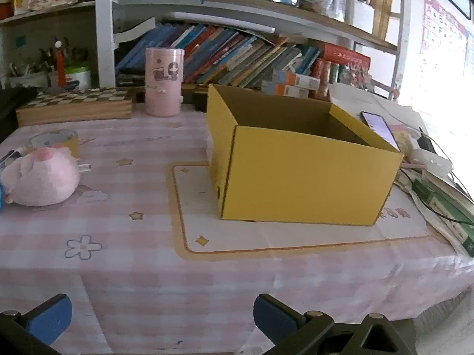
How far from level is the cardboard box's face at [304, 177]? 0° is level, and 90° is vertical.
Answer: 90 deg.
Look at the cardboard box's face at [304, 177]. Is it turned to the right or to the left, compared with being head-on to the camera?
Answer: To the right.
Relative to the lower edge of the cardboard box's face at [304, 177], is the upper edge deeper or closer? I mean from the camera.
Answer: Closer.
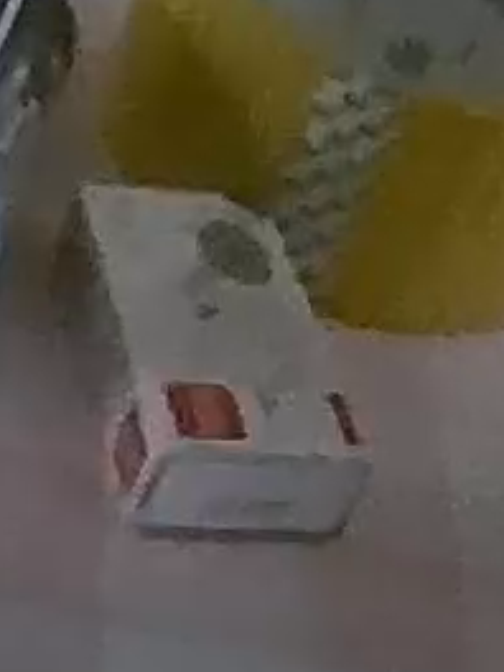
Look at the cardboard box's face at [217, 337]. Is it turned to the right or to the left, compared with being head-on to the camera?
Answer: To the right.
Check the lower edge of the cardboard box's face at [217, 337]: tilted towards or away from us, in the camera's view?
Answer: Towards us.
